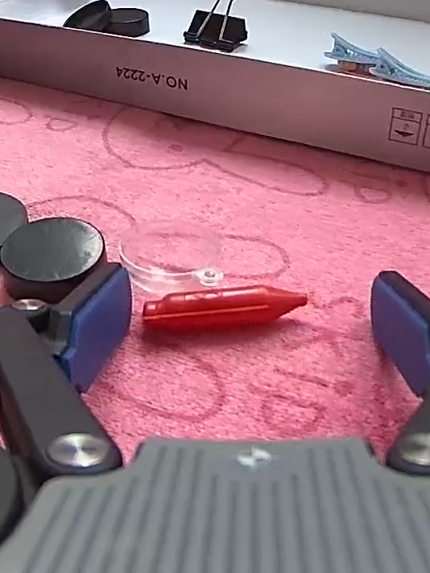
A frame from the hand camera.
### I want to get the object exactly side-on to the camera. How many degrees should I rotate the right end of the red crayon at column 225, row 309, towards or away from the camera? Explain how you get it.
Ends: right column 307, row 300; left column 143, row 315
Axis, left to right (right, down, forward): (0.99, -0.09, 0.04)
Result: Turn it towards the camera by 3°.

